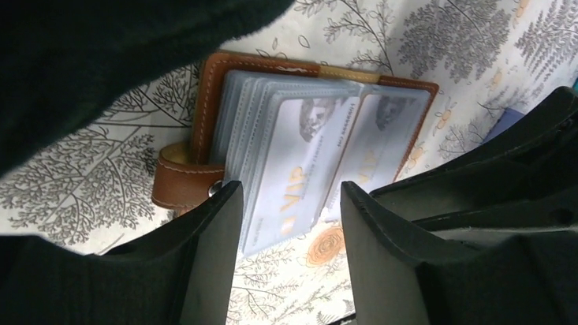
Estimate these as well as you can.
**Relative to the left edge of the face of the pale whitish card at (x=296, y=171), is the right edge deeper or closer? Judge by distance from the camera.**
deeper

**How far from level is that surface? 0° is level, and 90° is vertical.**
8 degrees

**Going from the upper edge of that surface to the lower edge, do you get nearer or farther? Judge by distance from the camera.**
farther

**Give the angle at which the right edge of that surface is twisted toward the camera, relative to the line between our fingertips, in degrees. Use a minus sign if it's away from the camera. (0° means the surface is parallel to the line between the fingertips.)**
-40

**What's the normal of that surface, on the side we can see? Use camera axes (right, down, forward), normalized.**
x=0.63, y=0.51, z=-0.59

